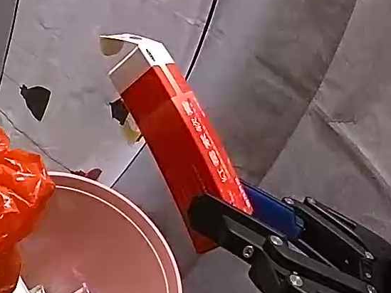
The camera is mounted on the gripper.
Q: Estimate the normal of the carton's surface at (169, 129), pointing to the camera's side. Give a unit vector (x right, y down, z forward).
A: (-0.27, 0.16, -0.95)
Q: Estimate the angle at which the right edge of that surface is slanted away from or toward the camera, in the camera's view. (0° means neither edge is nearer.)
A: toward the camera by 19°
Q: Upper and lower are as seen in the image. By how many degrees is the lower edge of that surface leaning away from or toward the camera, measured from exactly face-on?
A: away from the camera by 8°
